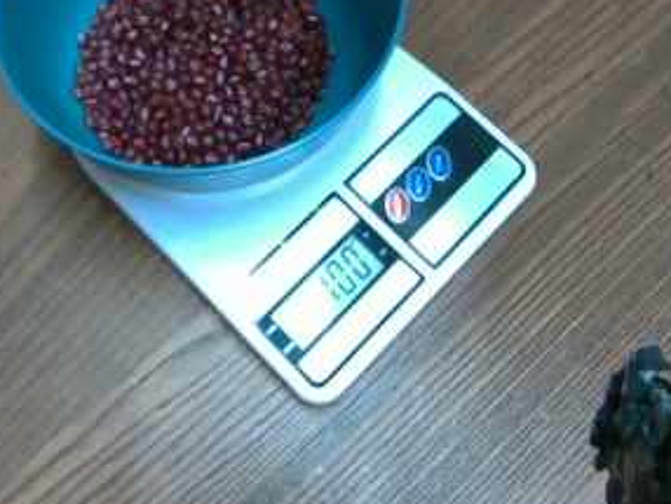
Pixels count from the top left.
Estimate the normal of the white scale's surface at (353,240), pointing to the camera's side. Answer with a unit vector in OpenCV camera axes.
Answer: x=0.11, y=-0.22, z=-0.97
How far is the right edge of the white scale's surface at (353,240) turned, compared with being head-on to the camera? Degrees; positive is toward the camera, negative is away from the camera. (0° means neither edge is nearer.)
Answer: -7
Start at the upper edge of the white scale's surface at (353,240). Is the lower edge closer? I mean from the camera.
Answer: yes
